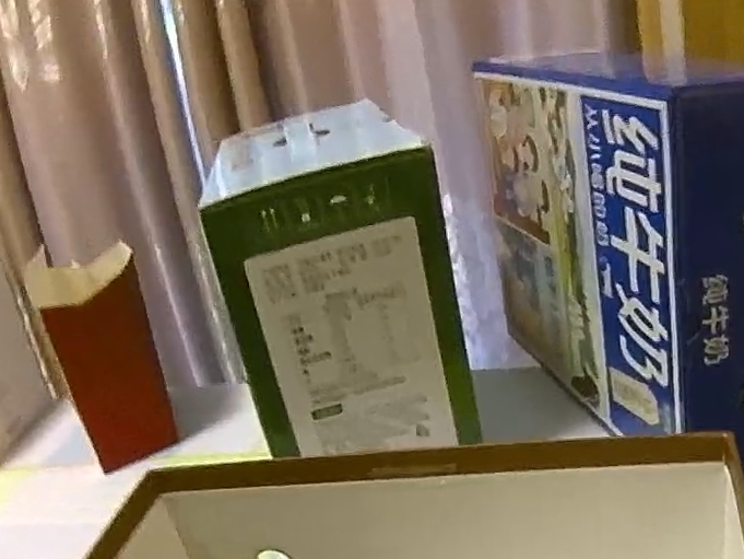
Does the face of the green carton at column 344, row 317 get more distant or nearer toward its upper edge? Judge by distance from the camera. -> nearer
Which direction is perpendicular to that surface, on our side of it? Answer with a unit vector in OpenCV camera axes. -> [0.12, 0.31, -0.94]
